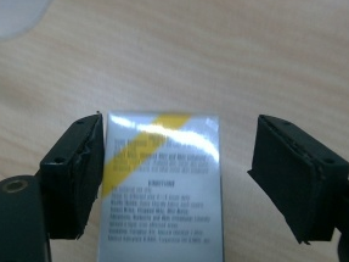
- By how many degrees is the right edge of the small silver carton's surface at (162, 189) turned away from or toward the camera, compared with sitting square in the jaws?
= 3 degrees toward
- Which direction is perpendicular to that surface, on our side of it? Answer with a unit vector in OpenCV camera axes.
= [0.03, -0.19, -0.98]
